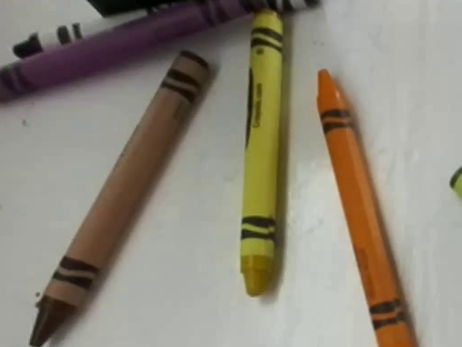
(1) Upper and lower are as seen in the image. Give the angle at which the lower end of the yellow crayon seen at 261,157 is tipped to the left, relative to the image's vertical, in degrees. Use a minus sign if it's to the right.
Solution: 3
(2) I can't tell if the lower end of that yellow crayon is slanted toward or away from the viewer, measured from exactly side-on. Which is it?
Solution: toward
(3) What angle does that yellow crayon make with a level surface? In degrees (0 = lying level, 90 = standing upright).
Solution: 1°
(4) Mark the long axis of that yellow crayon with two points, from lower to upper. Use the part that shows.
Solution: 254,295 and 269,10
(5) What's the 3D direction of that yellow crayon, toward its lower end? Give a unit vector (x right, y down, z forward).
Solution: x=-0.09, y=0.90, z=-0.42
